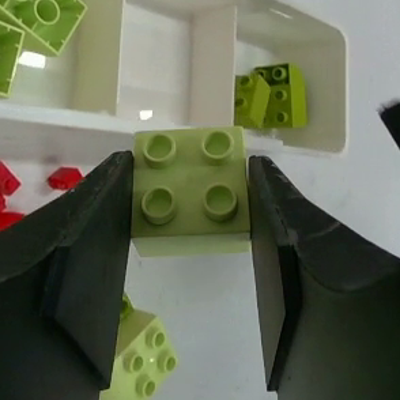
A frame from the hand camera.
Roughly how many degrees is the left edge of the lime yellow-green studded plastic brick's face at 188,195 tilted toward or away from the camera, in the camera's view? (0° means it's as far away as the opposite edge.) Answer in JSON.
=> {"direction": "away", "degrees": 2}
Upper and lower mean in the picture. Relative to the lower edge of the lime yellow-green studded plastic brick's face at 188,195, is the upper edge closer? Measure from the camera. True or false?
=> false
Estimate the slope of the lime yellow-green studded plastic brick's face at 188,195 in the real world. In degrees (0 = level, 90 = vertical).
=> 52°
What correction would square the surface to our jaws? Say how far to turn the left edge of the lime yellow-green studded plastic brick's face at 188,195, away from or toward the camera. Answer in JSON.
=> {"turn": "away", "degrees": 2}
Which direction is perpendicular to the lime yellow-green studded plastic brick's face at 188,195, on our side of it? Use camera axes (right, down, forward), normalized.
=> (-0.01, -0.36, -0.93)
